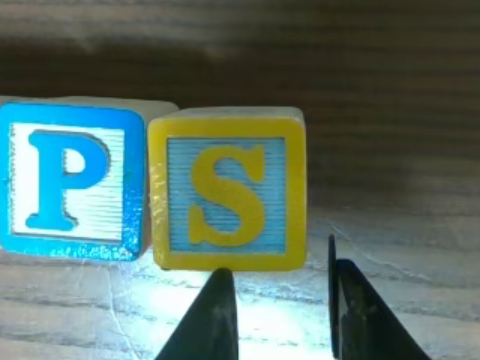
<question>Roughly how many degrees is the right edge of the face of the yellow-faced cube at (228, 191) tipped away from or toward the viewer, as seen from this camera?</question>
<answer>7 deg toward</answer>
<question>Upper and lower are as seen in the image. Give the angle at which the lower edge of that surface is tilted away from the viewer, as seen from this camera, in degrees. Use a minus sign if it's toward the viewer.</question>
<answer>13</answer>
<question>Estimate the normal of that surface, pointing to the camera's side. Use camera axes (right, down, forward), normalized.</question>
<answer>[-0.10, 0.21, -0.97]</answer>
